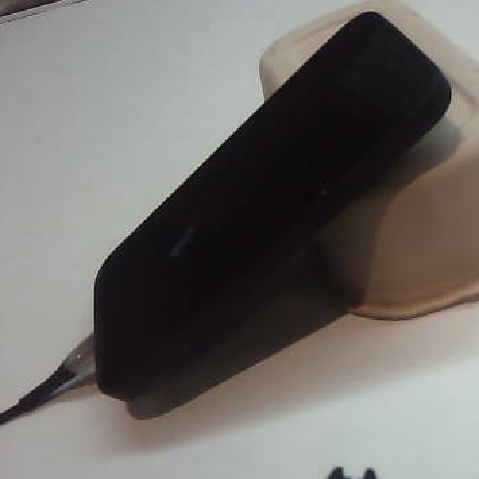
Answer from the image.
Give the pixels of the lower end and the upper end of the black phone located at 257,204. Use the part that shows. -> 88,381 and 412,41
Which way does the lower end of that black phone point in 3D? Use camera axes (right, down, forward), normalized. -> x=-0.65, y=0.71, z=0.29
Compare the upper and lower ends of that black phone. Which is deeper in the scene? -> Lower.
